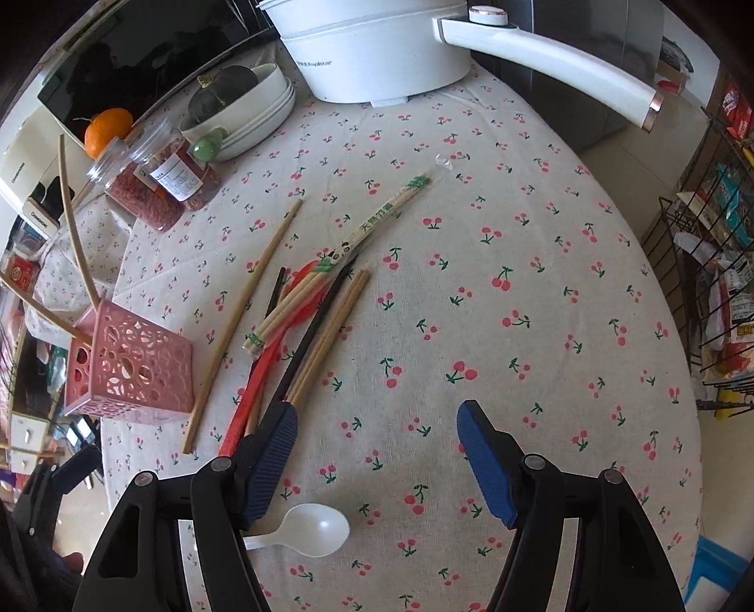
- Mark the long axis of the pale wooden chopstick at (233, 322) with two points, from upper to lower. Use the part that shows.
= (301, 199) and (185, 453)
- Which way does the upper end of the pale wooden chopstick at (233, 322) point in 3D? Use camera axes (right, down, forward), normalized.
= x=0.37, y=-0.88, z=0.29
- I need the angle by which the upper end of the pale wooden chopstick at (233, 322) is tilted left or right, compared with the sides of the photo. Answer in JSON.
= {"direction": "right", "degrees": 25}
